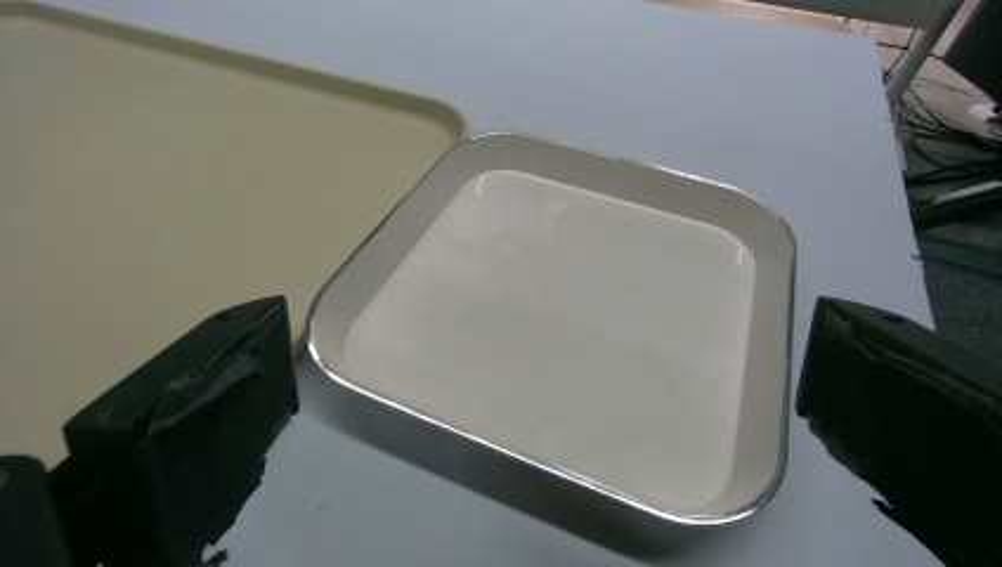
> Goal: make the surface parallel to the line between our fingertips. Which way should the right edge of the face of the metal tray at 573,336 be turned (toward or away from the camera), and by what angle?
Turn it 1° toward the camera.
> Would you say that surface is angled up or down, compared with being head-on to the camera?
Up.
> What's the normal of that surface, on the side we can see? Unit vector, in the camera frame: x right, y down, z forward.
x=0.03, y=-0.65, z=-0.76
